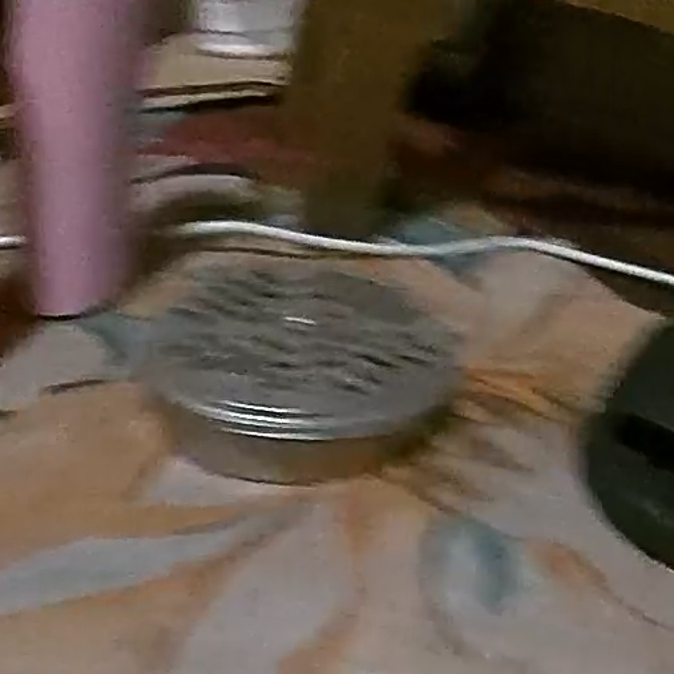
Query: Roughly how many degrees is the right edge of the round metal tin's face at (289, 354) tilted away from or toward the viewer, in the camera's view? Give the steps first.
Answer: Normal (right, down, forward): x=0.12, y=-0.82, z=-0.56
Result: 7 deg away.
